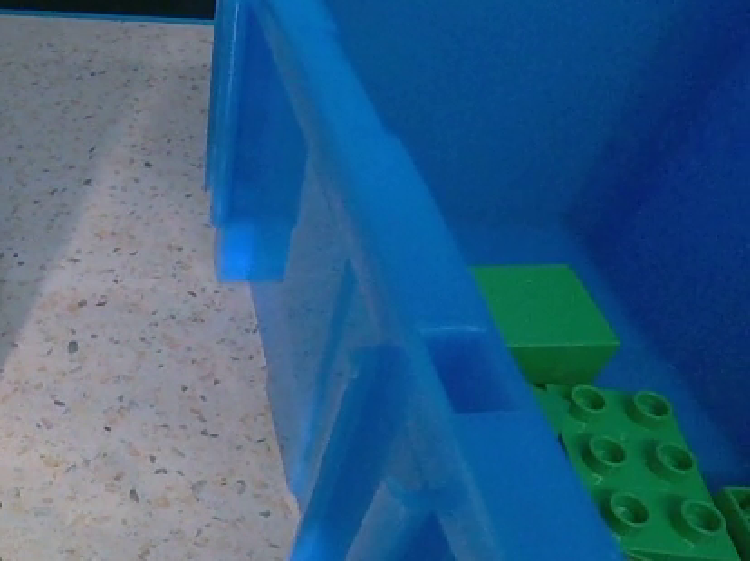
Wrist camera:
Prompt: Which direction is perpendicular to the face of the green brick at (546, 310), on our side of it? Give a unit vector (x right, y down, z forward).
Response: x=0.15, y=-0.72, z=-0.68

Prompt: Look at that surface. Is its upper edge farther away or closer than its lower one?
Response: farther away

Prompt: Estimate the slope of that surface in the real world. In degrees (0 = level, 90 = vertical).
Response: 3°

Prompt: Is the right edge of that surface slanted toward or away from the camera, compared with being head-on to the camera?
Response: away from the camera

